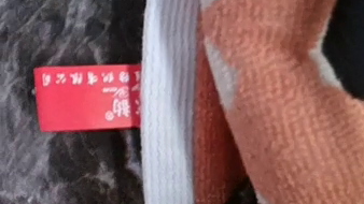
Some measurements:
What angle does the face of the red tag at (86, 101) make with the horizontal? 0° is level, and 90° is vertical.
1 degree
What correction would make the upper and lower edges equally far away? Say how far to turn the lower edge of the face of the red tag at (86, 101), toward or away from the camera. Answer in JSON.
{"turn": "toward", "degrees": 7}
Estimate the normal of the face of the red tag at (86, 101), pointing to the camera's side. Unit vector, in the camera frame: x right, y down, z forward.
[0.07, 0.12, -0.99]
